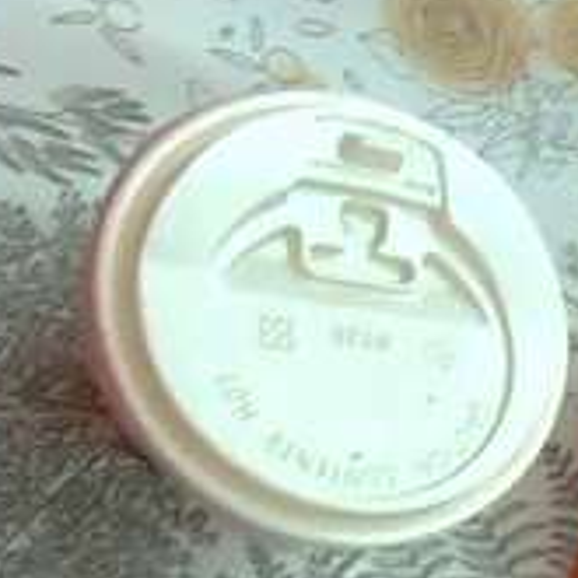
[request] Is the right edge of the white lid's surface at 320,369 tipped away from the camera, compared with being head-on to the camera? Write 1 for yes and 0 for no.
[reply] 1
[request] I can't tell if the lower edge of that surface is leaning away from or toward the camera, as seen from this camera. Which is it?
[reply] toward
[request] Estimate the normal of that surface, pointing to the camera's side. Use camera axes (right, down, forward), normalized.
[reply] [0.23, -0.21, -0.95]
